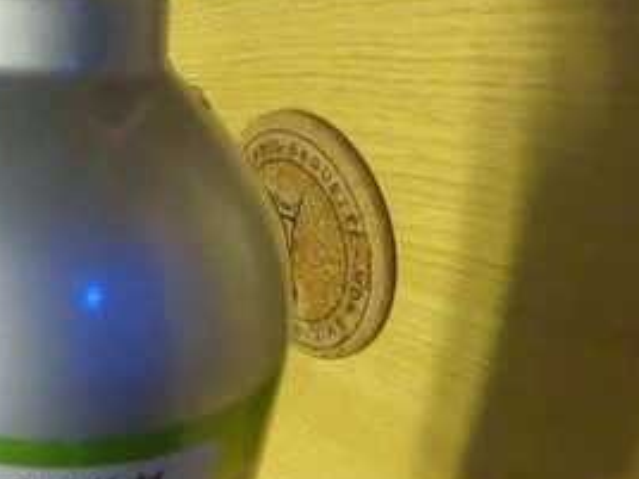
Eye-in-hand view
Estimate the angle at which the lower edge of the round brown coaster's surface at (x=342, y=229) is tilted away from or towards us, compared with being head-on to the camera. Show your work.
Normal (right, down, forward): (-0.81, 0.06, -0.58)
Result: Away by 5°.
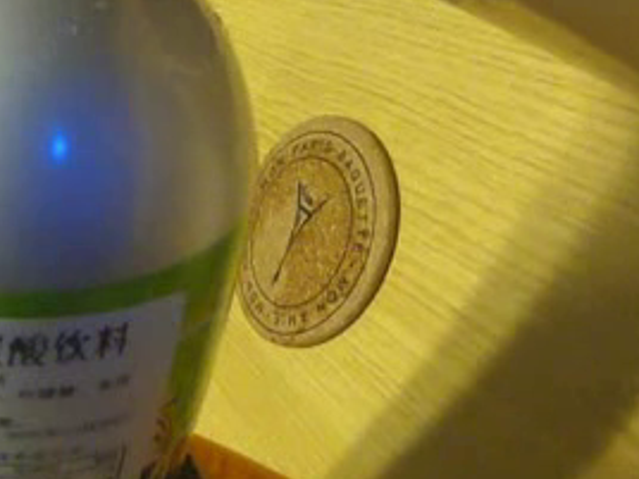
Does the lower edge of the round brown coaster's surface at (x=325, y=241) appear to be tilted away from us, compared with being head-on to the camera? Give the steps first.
Normal (right, down, forward): (-0.72, -0.23, -0.66)
Result: No.
